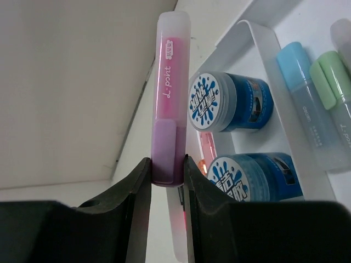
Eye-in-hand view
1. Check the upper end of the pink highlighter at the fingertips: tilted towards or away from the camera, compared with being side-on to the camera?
Away
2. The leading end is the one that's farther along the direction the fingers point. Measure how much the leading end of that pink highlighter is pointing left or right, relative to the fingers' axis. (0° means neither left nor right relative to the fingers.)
Right by 4 deg
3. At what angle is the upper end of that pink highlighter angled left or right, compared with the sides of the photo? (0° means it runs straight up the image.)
Right by 3 deg
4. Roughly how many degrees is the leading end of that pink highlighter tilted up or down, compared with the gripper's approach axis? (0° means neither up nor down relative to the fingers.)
Up by 34 deg
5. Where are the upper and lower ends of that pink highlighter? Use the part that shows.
x=175, y=11 and x=166, y=186
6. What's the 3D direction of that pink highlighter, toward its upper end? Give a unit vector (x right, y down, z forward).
x=0.05, y=-0.99, z=0.11
